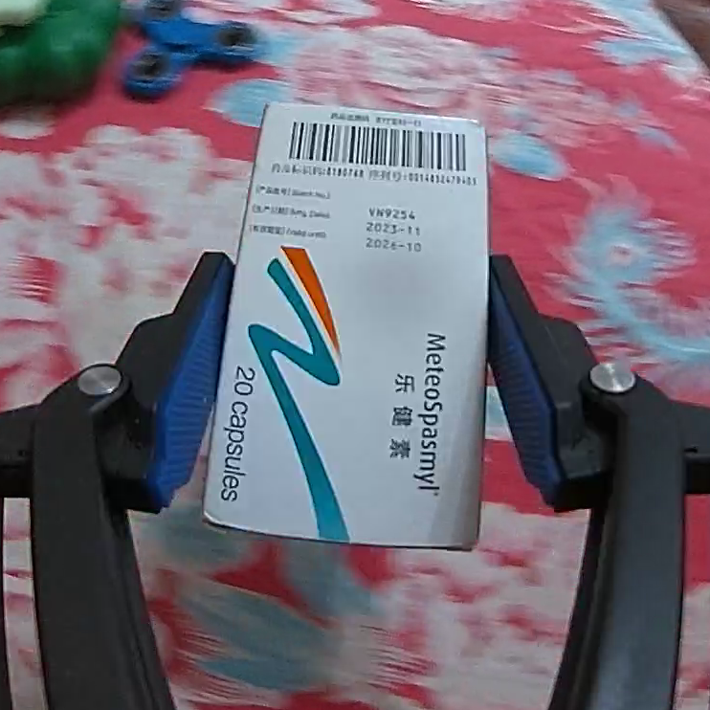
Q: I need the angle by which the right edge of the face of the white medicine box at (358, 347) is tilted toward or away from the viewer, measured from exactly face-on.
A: away by 1 degree
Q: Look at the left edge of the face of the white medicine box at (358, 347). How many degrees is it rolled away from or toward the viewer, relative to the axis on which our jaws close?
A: toward by 1 degree
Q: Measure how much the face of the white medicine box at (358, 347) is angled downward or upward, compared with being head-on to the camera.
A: up by 11 degrees
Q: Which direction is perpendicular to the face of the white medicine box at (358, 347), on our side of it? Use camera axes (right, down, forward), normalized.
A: [0.02, -0.17, -0.99]
